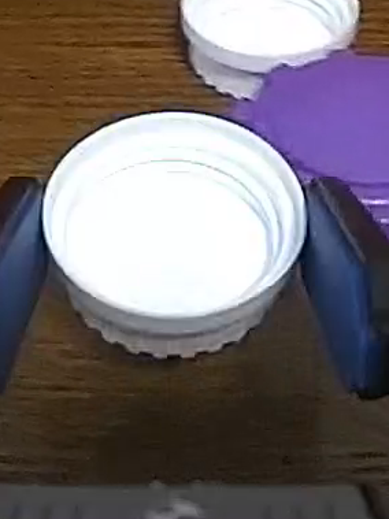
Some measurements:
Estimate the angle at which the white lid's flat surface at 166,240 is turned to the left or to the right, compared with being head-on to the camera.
to the right by 5°
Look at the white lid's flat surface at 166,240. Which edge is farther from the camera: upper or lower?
the upper edge
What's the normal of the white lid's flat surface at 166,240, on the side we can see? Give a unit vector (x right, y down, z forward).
x=0.09, y=-0.59, z=-0.80
